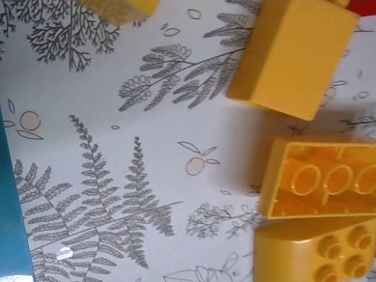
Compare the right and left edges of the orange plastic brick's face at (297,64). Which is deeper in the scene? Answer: the right edge
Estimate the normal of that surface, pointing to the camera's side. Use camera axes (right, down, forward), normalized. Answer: x=0.46, y=0.19, z=-0.87
